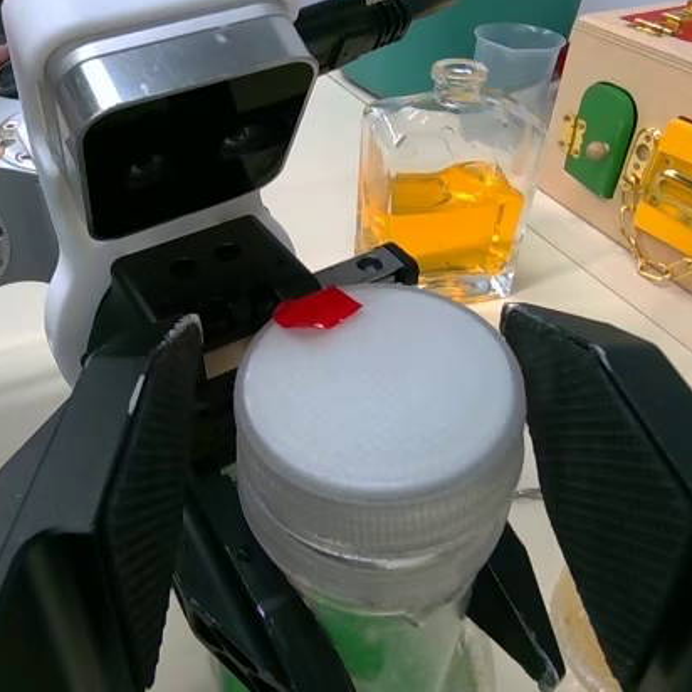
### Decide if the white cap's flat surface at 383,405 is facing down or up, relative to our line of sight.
Up.

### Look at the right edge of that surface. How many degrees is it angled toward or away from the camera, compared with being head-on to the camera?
0 degrees.

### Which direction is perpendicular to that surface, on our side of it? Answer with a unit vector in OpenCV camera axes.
x=-0.04, y=-0.71, z=-0.70

